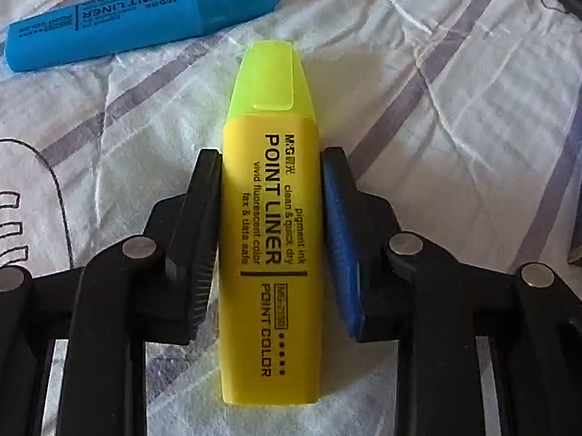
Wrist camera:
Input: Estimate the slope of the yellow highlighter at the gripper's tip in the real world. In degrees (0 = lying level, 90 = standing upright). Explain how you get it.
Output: Ends: upper (271, 41); lower (269, 405)
Axis, lower to upper (right, down, forward): [-0.02, -0.97, 0.26]
Up: [0.06, -0.38, -0.92]
Result: 7 deg
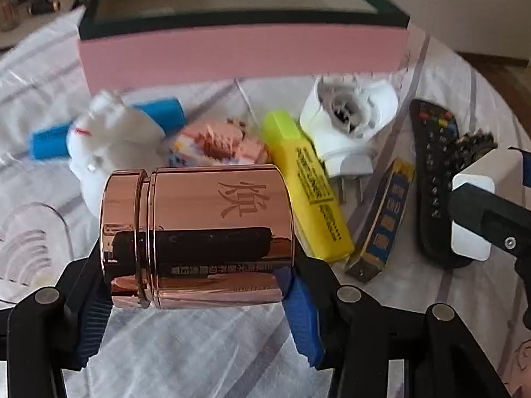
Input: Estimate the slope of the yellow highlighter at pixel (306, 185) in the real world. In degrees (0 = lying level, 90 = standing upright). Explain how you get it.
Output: Ends: upper (274, 110); lower (335, 262)
Axis, lower to upper (right, down, forward): [-0.26, -0.82, 0.50]
Up: [0.14, -0.59, -0.80]
Result: 3 deg
